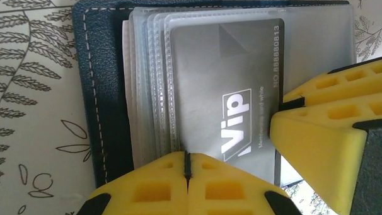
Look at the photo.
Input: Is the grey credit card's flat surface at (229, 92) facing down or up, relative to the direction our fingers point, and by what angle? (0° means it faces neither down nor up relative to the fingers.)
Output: 16° up
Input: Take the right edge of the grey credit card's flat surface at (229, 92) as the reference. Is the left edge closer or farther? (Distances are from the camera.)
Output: Closer
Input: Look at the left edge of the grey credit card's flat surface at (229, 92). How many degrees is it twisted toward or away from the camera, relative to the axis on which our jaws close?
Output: 29° toward
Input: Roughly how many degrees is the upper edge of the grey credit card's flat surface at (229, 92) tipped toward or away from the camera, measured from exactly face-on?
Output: 15° toward
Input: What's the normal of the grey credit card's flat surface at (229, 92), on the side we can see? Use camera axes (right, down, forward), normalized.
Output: x=0.50, y=0.25, z=-0.83
